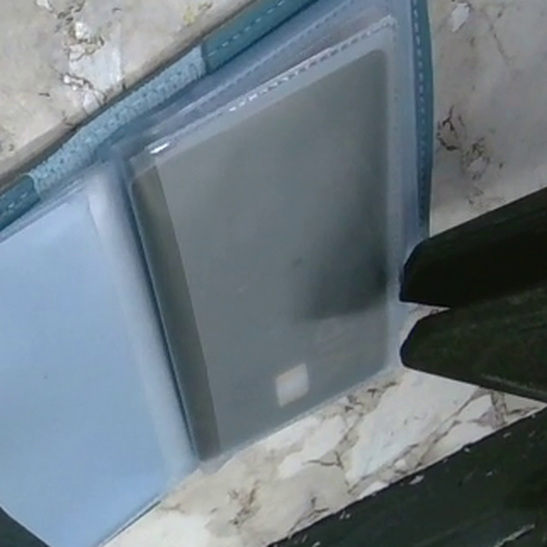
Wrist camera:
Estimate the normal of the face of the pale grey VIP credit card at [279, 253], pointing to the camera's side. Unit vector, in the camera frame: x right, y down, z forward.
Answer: (0.68, 0.30, -0.67)
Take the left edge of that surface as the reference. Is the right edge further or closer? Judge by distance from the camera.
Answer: further
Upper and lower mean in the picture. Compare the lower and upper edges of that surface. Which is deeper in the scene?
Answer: lower
